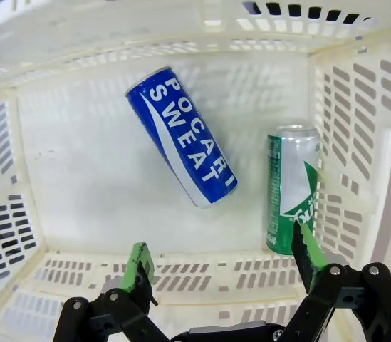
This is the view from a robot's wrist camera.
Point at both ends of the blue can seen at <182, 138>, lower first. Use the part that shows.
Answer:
<218, 200> and <146, 77>
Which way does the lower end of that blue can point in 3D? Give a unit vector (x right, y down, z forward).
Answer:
x=0.50, y=0.83, z=0.23
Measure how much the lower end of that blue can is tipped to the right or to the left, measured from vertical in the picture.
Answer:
31 degrees right
